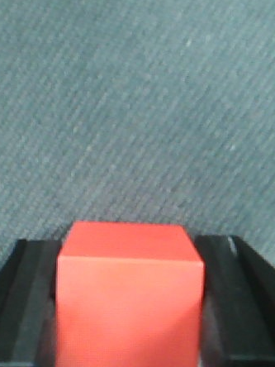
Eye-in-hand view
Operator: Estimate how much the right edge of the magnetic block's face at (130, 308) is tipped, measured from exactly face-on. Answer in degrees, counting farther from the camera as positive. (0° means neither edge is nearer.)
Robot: 3
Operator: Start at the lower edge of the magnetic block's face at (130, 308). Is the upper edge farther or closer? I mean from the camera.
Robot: closer
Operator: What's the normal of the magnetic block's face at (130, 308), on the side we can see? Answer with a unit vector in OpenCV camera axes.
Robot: (0.07, 0.14, -0.99)
